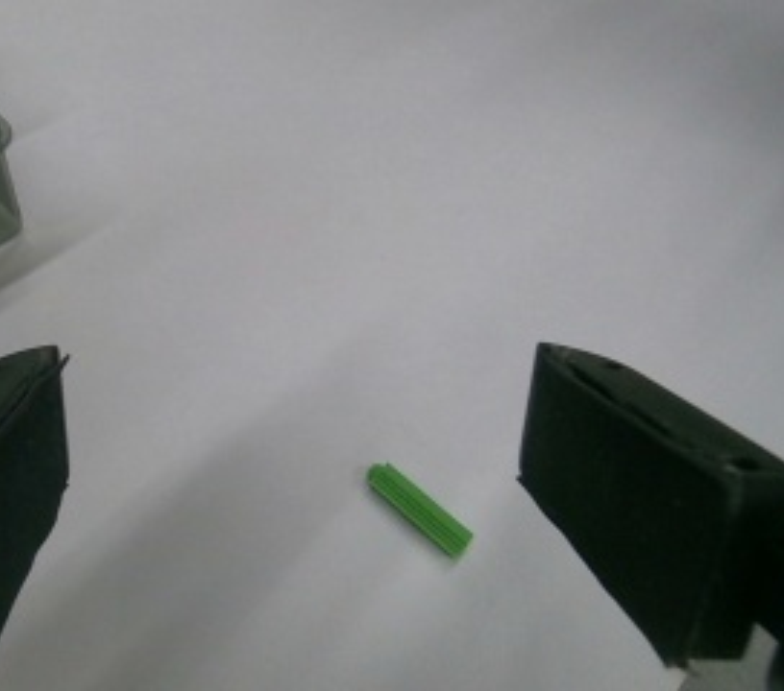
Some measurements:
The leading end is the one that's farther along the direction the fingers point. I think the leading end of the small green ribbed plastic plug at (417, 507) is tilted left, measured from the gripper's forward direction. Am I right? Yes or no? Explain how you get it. Ends: left (373, 468); right (464, 549)
Axis, right to left (right, down, forward): [-0.77, -0.63, 0.13]
Fingers: [-0.24, -0.30, 0.92]
Result: yes
